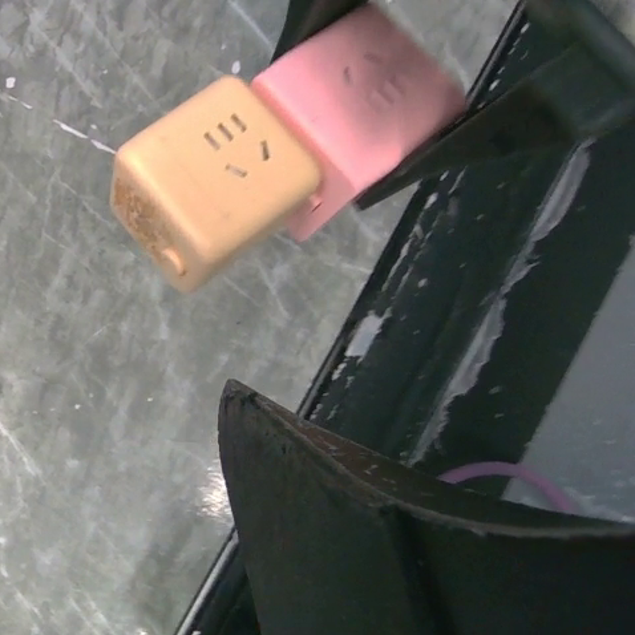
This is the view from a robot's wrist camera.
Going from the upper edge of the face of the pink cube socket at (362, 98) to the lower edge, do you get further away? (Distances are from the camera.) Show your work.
Normal (right, down, forward): (0.37, -0.19, -0.91)
Result: no

